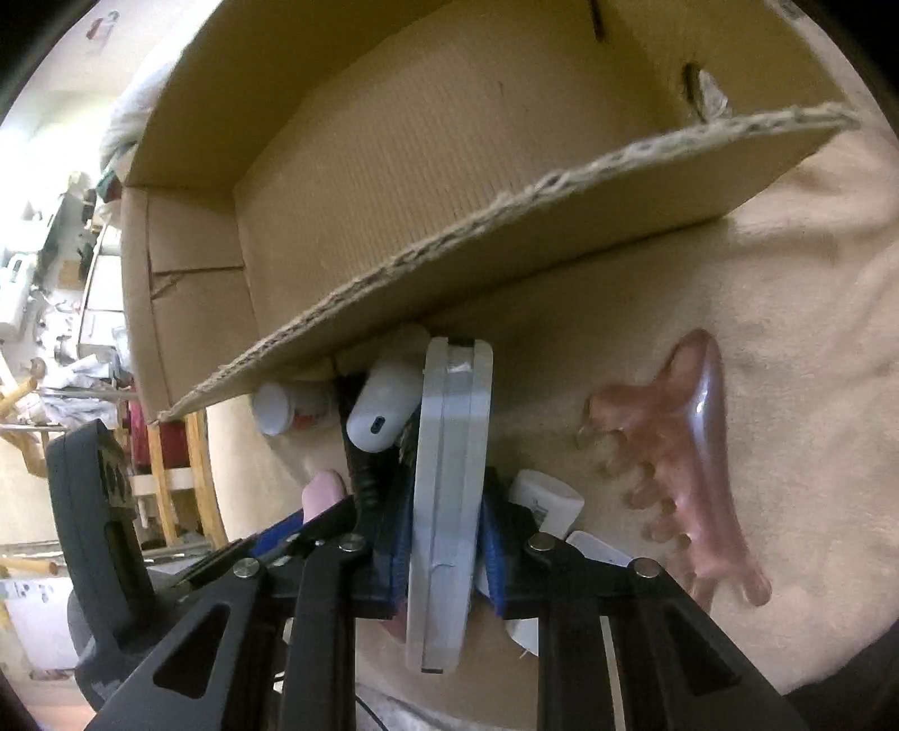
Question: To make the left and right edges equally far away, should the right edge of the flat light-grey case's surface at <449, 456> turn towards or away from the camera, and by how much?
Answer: 0 deg

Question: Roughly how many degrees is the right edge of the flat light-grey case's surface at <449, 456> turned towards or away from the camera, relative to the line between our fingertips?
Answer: 0 deg

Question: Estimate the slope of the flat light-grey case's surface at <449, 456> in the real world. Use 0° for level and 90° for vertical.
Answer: 33 deg

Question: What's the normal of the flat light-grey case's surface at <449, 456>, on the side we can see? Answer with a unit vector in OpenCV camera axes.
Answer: x=0.00, y=-0.15, z=-0.99

